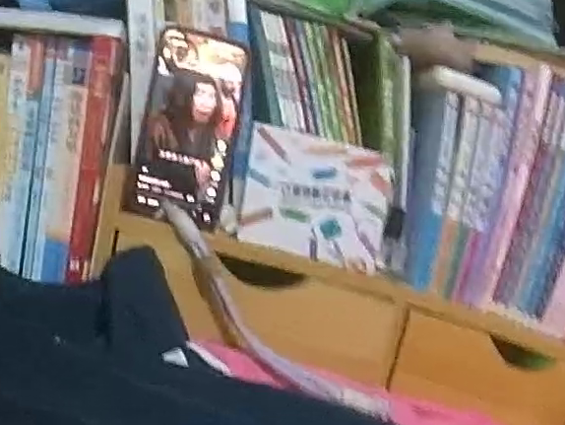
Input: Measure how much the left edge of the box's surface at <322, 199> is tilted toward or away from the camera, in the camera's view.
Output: toward by 8 degrees
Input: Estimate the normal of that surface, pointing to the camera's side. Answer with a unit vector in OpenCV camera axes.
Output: [0.08, 0.01, -1.00]
